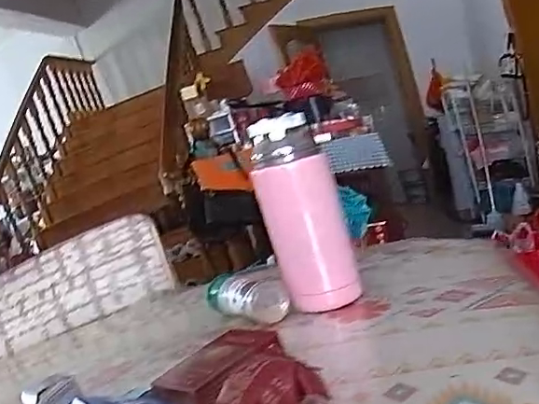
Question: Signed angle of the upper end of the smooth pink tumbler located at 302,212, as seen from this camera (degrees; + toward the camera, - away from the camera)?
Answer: 6

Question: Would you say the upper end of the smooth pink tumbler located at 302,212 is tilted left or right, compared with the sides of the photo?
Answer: Left.

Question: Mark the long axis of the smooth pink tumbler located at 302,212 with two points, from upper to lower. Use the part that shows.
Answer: 270,118 and 332,309

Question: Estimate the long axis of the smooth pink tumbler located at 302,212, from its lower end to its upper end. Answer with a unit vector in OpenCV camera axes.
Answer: [-0.30, -0.95, -0.07]

